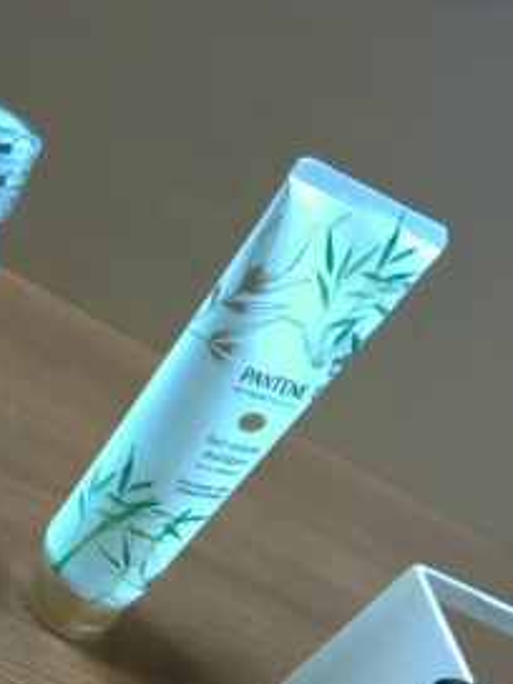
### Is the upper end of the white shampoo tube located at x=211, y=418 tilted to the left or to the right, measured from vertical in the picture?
Right.

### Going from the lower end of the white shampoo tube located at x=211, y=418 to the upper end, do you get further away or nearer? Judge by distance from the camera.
Nearer.

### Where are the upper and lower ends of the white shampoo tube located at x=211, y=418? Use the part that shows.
x=388, y=190 and x=49, y=625

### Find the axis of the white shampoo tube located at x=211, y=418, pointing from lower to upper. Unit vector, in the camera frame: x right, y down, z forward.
x=0.59, y=-0.79, z=-0.19

